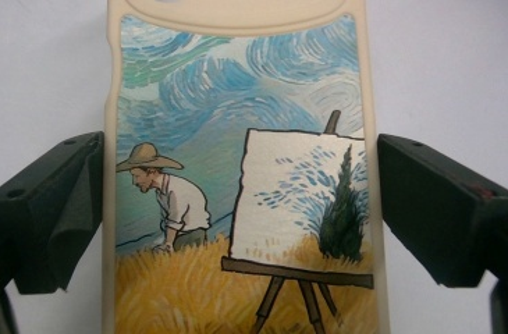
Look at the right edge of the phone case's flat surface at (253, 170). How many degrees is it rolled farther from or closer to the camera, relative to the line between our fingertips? Farther from the camera by 3 deg.
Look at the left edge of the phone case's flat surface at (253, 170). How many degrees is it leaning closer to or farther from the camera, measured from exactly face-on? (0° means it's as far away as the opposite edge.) Closer to the camera by 8 deg.
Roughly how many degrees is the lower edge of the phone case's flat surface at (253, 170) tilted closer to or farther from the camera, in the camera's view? Closer to the camera by 7 deg.
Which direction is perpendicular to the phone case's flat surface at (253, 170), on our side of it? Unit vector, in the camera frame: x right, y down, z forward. [0.14, -0.14, -0.98]
